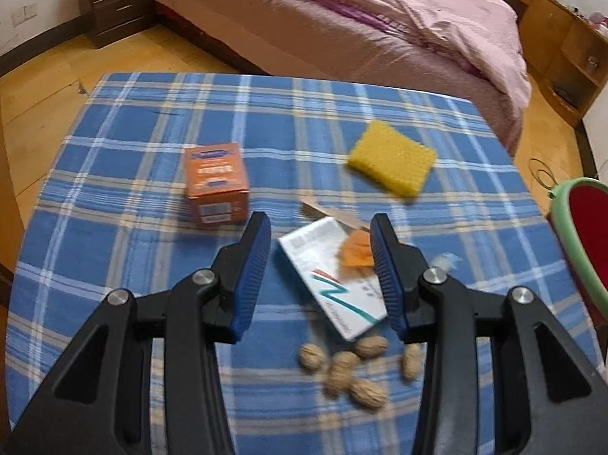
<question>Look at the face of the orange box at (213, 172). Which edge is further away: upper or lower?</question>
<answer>the upper edge</answer>
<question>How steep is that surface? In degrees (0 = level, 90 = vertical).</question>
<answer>1°</answer>
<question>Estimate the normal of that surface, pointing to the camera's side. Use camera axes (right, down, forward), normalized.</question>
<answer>x=0.17, y=-0.47, z=-0.87</answer>
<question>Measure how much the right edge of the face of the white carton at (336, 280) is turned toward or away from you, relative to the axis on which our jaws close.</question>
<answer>away from me by 10°</answer>
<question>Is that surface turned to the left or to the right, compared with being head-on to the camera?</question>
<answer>to the right</answer>
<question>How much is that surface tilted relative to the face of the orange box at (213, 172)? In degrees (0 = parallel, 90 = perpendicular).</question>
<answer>2°</answer>
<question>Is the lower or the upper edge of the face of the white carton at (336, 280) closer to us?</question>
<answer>the lower edge</answer>
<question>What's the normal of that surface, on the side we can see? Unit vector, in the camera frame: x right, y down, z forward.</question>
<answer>x=0.14, y=-0.48, z=-0.87</answer>
